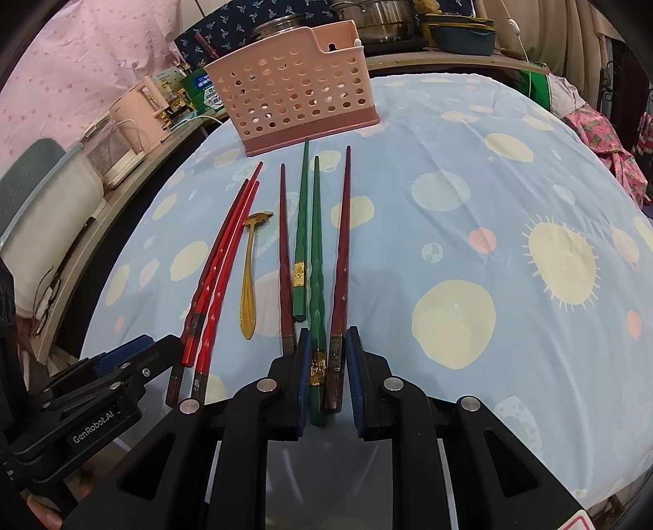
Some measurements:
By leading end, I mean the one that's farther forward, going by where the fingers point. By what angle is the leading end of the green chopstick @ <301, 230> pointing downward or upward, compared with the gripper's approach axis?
up by 38°
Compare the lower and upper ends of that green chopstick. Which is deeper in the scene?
upper
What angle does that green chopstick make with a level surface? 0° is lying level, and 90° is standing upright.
1°
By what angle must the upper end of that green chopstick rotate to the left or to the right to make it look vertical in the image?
turn it left by 3°
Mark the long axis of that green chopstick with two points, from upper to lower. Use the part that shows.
<307, 140> and <298, 321>
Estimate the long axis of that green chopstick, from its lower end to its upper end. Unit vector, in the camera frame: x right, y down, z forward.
(-0.04, -0.78, 0.63)
